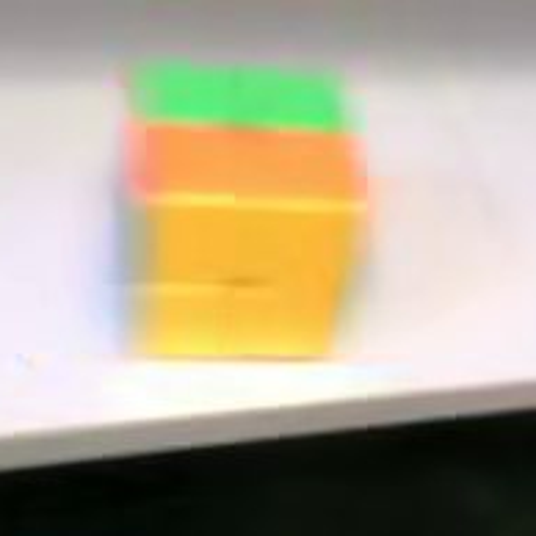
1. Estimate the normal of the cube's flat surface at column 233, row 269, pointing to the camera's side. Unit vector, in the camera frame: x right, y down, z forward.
x=0.10, y=0.66, z=-0.74
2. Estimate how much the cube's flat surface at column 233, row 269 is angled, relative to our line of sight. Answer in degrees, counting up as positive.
-42
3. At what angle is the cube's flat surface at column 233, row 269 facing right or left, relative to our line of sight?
right by 6°
